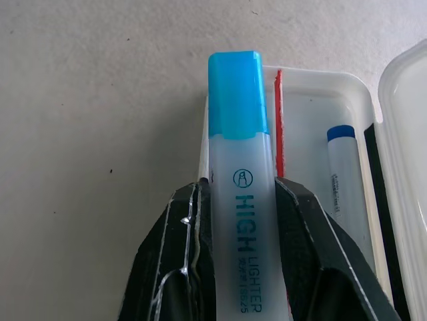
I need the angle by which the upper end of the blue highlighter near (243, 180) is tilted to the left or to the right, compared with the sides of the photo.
Left by 3 deg.
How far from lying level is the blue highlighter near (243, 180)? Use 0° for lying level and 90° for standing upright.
5 deg.
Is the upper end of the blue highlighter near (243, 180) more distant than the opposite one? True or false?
True.
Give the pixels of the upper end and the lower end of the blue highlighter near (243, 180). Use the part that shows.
(235, 50) and (251, 320)
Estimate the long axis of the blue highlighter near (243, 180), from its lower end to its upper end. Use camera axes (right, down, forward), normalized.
(-0.03, -0.96, 0.28)
